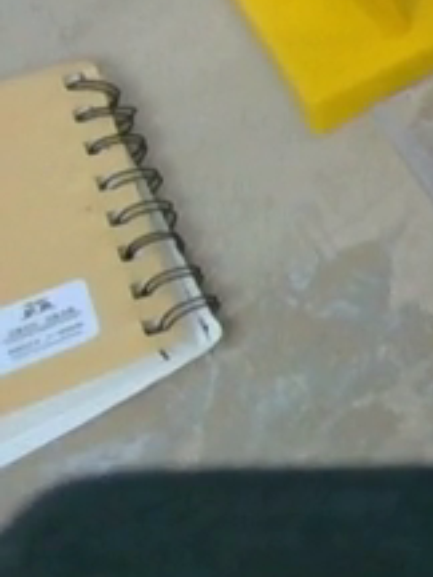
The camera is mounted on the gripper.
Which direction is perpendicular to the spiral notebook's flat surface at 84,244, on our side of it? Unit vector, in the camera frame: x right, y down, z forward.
[-0.36, -0.26, -0.89]
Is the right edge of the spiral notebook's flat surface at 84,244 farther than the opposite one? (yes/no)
No
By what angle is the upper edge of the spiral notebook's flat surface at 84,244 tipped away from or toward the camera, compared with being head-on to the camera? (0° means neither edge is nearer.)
Away from the camera by 19°
